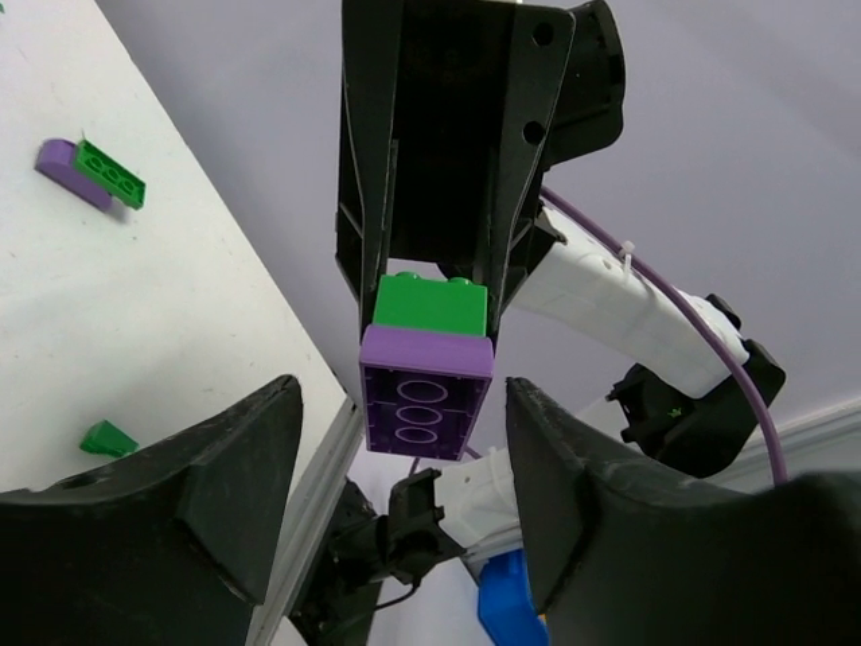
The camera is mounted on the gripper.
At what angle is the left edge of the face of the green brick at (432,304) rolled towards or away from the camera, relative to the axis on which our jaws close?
towards the camera by 3°
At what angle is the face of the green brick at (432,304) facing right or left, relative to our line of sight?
right by 5°
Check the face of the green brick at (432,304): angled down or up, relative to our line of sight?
up
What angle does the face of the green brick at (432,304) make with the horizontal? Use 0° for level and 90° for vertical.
59°
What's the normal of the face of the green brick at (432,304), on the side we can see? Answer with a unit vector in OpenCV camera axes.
[0.06, -0.68, -0.73]
